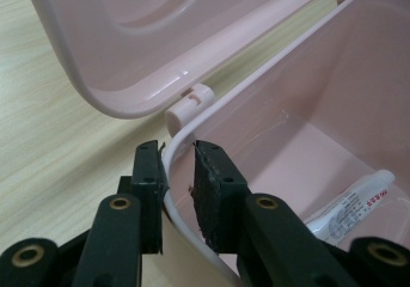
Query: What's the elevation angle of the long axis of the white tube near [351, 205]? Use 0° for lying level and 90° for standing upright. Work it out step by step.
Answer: Ends: left [317, 237]; right [389, 171]
Axis, right to left (right, down, forward): (-0.76, 0.45, -0.47)
Up: (0.25, -0.51, -0.82)
Result: 2 degrees
